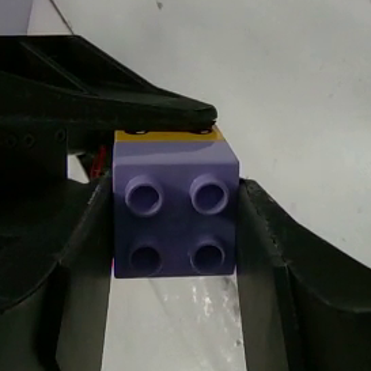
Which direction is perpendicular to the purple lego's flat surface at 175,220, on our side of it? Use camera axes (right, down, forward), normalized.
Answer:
(0.06, 0.31, -0.95)
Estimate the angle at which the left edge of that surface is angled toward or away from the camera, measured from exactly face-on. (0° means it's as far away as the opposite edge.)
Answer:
3° toward
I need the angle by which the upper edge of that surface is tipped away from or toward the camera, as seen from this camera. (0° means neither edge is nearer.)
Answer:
22° toward
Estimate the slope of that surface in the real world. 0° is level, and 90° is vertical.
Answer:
59°
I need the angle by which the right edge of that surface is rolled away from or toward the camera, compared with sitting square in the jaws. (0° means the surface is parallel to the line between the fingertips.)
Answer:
3° away
